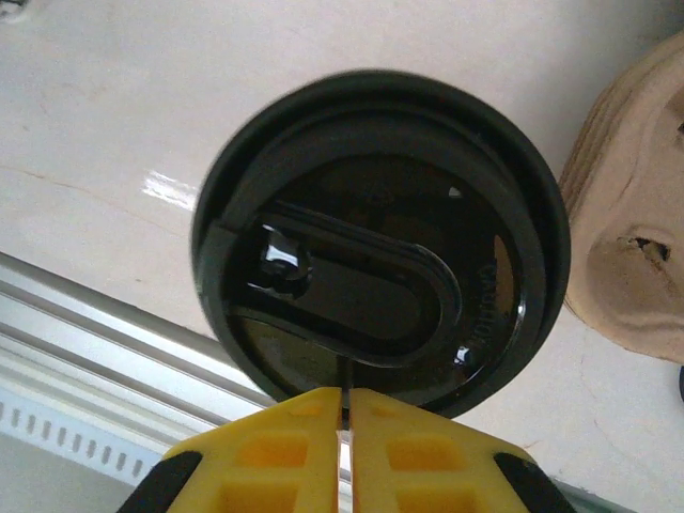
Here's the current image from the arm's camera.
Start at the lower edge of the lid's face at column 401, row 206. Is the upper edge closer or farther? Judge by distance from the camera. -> Closer
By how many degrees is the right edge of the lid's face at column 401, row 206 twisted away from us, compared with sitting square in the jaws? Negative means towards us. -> -1
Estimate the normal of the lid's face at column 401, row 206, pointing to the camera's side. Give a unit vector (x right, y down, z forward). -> (-0.02, 0.27, -0.96)
